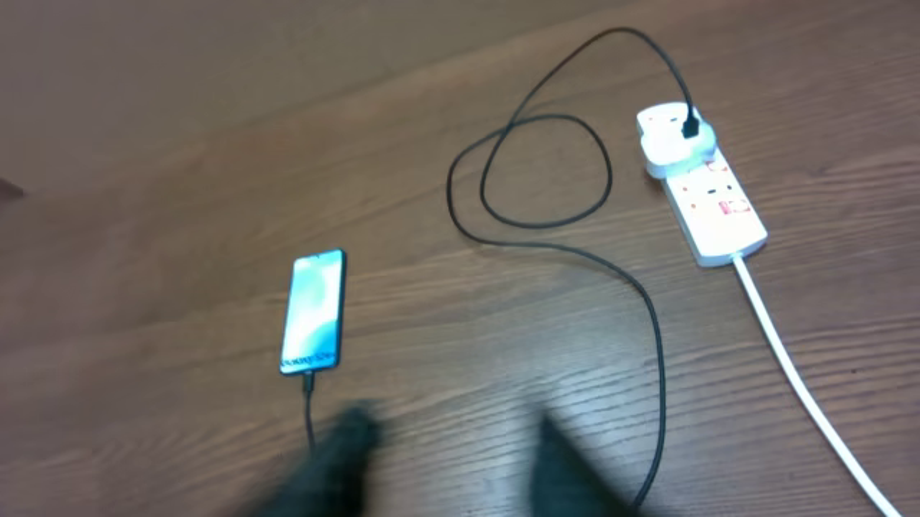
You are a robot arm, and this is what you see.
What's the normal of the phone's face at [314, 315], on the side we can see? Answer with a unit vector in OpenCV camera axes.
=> (-0.31, -0.47, -0.83)
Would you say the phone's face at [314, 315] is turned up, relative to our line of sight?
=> yes
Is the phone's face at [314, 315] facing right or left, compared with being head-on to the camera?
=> left
